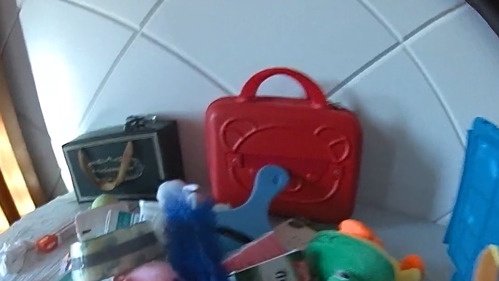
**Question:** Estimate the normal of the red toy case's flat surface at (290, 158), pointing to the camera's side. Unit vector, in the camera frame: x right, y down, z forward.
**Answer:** x=-0.11, y=0.17, z=-0.98

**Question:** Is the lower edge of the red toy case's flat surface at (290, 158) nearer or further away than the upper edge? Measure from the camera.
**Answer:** Further away

